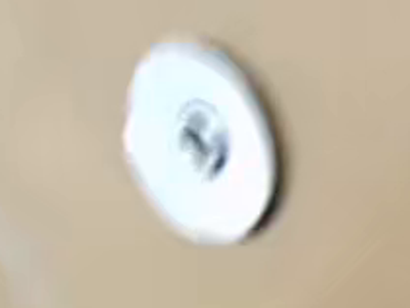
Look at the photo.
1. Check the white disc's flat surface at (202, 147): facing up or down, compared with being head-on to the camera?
Down
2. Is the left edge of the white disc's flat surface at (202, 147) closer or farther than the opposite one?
Farther
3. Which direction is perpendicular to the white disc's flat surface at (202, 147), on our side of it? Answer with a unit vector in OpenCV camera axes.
[-0.75, 0.20, -0.63]
